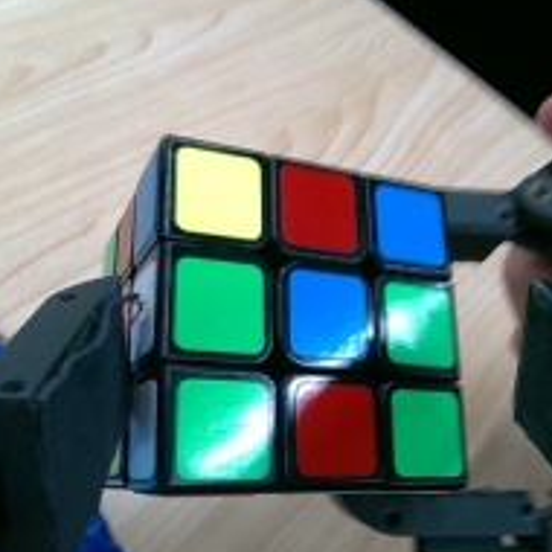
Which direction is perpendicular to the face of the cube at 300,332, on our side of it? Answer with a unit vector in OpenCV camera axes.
(0.33, -0.31, -0.89)
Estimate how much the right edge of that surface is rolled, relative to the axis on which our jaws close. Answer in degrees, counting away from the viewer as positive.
18
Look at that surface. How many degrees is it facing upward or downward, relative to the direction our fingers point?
upward by 34°
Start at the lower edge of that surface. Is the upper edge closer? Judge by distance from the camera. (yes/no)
no
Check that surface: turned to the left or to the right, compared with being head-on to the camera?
to the right
